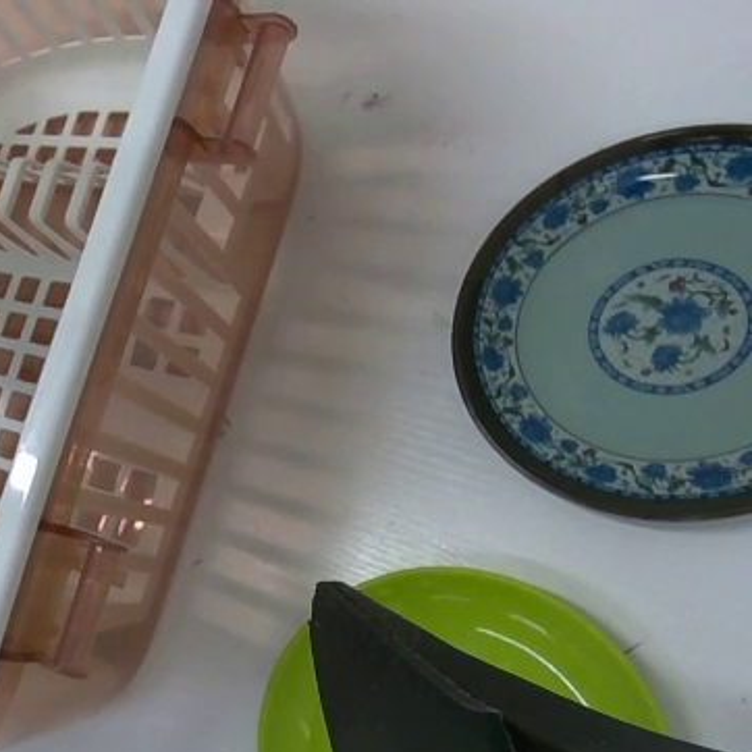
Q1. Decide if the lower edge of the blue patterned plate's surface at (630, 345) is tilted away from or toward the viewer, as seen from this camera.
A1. toward

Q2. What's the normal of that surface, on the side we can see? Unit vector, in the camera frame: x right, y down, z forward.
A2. [-0.22, -0.28, -0.94]

